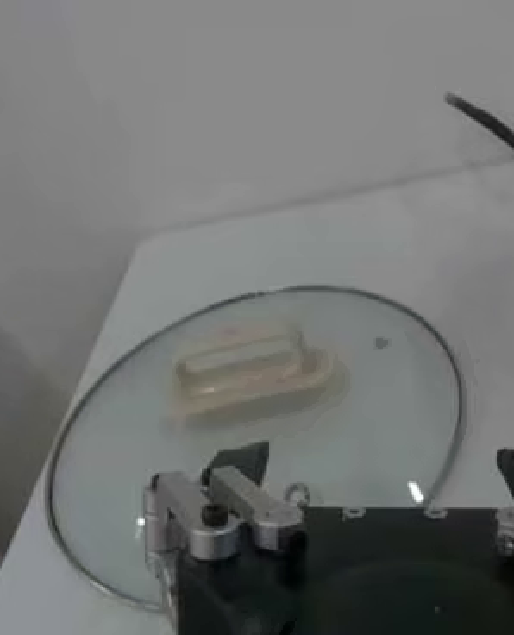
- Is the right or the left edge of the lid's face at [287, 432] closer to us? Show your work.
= Normal (right, down, forward): [-0.24, -0.78, -0.57]
Result: the right edge
